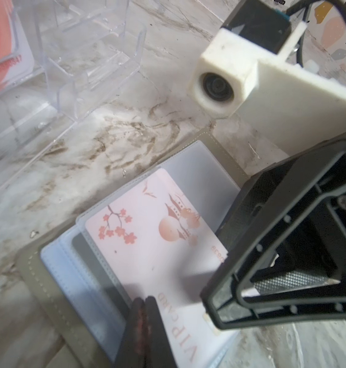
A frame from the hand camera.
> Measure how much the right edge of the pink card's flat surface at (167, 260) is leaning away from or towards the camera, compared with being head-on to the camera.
away by 15°
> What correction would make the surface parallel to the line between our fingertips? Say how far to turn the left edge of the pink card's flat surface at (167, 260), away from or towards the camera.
turn it away from the camera by 9°
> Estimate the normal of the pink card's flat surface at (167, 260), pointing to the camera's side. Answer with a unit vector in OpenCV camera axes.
(0.28, -0.34, -0.90)
